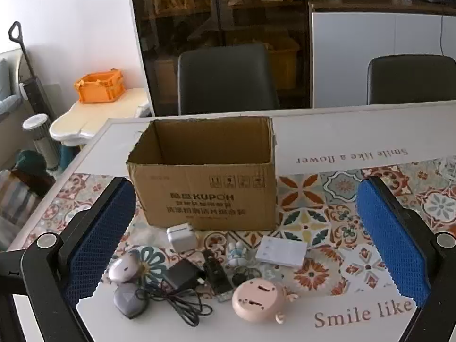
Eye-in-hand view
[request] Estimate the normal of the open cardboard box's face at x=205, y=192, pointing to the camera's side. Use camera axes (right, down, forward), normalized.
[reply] (-0.12, 0.64, -0.76)
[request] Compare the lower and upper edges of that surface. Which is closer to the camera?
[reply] the upper edge
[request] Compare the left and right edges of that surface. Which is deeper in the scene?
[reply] the left edge
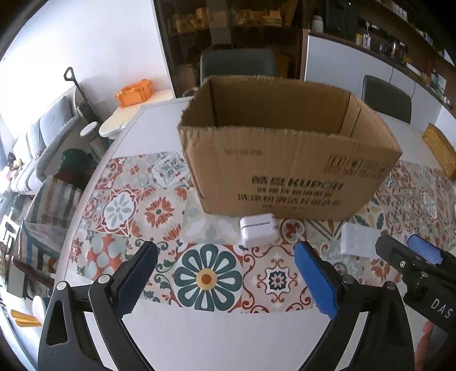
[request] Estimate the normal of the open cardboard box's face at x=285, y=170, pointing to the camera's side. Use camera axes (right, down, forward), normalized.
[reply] (-0.12, 0.79, -0.60)
